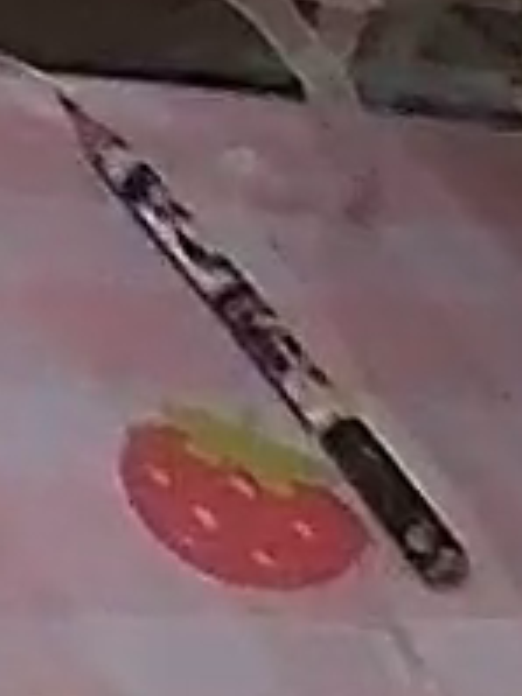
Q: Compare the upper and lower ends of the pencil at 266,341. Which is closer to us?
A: The lower end.
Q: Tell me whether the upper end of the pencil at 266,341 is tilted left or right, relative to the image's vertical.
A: Left.
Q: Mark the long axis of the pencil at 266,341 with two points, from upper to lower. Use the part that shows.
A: 63,104 and 459,586
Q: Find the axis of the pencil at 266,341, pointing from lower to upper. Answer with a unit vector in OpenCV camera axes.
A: [-0.49, -0.58, 0.66]
